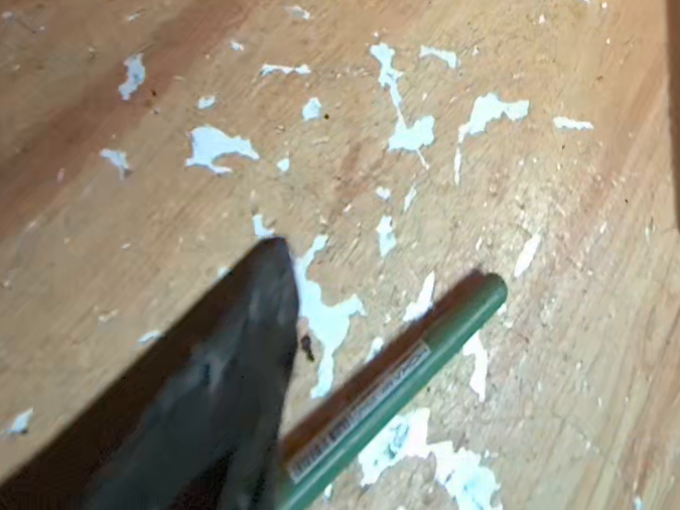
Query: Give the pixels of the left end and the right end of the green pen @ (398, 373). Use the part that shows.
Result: (275, 491) and (501, 275)
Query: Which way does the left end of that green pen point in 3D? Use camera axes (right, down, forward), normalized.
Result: (-0.81, 0.50, -0.29)
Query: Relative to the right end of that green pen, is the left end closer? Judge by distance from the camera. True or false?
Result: true
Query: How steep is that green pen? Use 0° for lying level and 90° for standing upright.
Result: 1 degree
